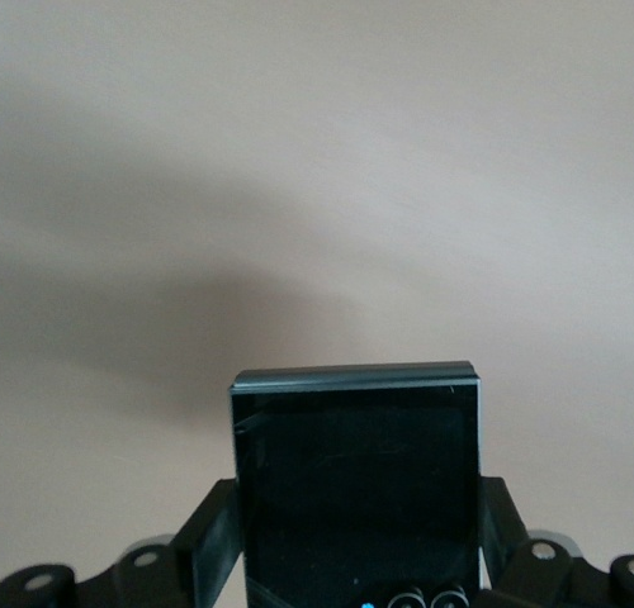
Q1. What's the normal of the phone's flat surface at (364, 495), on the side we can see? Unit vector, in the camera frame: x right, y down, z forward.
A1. x=-0.11, y=0.11, z=-0.99

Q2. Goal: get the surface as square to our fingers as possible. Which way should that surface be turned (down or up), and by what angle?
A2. Turn it up by 2 degrees.

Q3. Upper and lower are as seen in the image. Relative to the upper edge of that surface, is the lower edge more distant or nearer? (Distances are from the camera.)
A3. More distant.

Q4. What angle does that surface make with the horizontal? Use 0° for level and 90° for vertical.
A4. 12 degrees.

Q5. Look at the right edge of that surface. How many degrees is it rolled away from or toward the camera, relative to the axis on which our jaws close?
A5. Away from the camera by 2 degrees.

